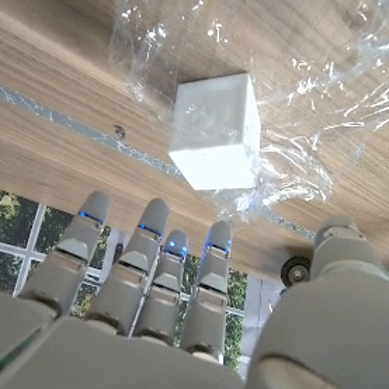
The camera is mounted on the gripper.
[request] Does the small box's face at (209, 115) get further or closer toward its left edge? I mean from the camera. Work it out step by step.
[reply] Normal (right, down, forward): (-0.31, -0.46, -0.83)
Result: further
